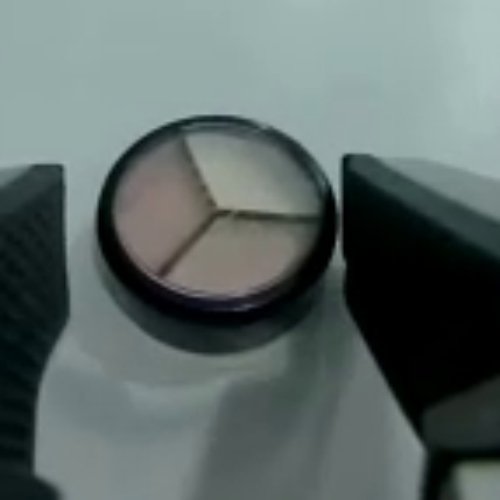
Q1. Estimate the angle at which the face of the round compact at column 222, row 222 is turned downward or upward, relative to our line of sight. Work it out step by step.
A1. Normal (right, down, forward): (0.08, -0.44, -0.89)
Result: 29 deg up.

